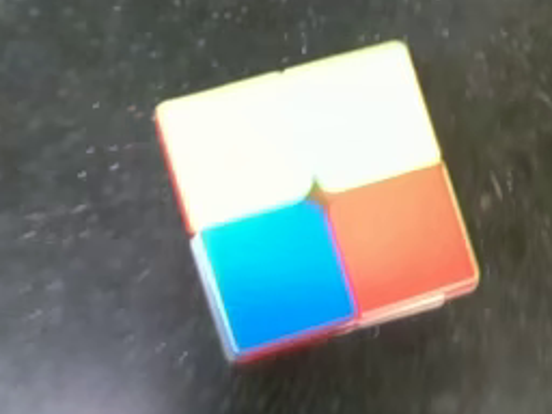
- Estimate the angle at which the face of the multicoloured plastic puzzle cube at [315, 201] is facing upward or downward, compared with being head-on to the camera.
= 15 degrees upward.
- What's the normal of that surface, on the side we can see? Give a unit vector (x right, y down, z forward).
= (0.01, -0.24, -0.97)
